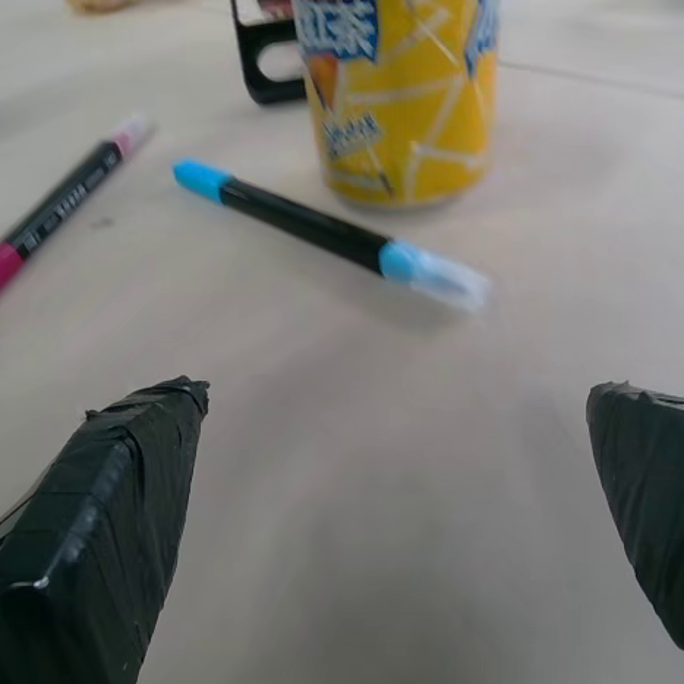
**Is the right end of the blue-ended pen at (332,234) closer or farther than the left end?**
Closer

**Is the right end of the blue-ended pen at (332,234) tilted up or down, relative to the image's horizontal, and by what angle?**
23° down

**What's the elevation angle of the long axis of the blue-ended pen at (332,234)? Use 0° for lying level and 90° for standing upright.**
1°

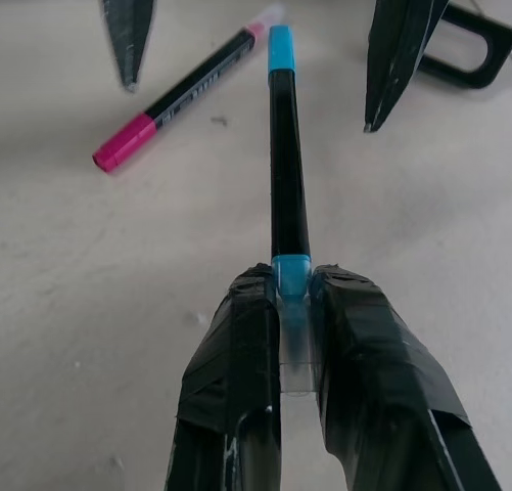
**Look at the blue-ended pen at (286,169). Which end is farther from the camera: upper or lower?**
The upper end

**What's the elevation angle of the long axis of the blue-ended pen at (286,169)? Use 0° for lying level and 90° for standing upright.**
8°

